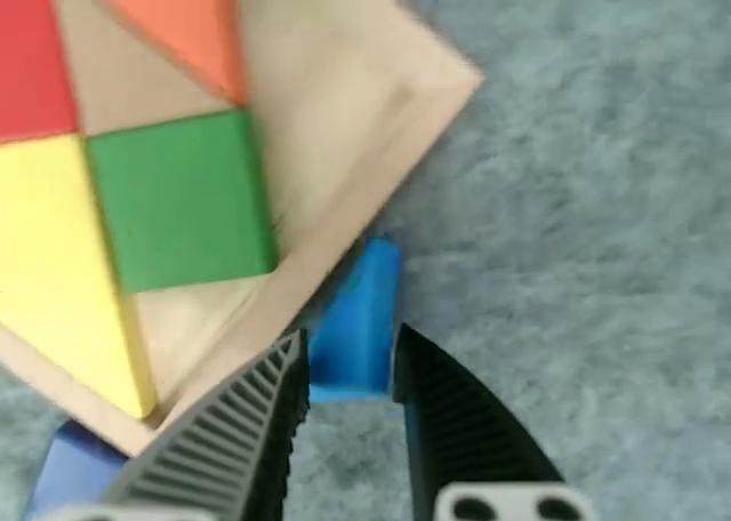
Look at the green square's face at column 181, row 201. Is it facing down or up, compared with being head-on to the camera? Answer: Down.
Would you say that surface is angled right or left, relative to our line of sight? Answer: Left.
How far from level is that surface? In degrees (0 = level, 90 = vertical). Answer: 1°.
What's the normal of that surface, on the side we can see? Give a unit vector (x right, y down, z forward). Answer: (-0.09, 0.24, -0.97)
